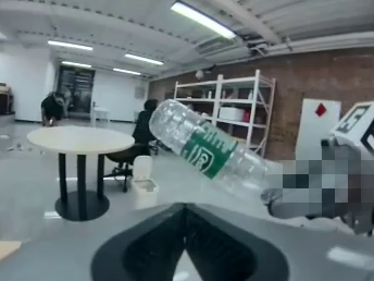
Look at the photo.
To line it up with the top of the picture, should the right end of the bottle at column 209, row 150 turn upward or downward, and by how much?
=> Turn it up by 35°
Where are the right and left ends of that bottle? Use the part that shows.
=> column 268, row 191 and column 154, row 112
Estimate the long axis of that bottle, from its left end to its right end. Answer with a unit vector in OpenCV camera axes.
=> x=0.81, y=0.57, z=-0.14
